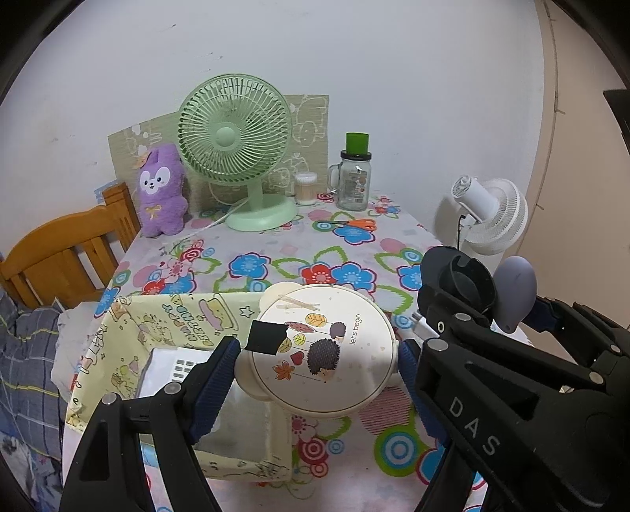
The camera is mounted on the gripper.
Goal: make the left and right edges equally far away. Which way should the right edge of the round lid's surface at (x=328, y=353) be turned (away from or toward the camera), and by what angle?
turn it toward the camera by 4 degrees

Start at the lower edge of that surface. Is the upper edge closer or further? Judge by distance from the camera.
further

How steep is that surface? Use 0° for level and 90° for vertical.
10 degrees

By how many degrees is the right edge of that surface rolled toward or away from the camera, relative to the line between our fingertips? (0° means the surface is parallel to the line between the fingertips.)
0 degrees

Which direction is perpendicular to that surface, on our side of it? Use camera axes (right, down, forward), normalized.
[0.01, -0.70, -0.72]

